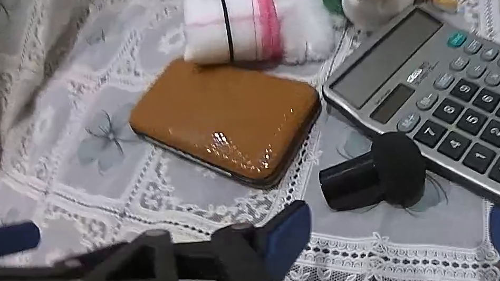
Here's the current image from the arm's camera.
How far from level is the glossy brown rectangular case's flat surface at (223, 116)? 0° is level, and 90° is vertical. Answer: 3 deg
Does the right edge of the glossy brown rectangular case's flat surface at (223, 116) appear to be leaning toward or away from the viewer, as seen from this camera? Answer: toward the viewer
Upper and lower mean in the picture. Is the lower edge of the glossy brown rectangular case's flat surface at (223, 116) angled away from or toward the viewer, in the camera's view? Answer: toward the viewer
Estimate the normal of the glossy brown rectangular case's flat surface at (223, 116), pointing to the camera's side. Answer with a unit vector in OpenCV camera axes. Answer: [-0.37, -0.56, -0.74]
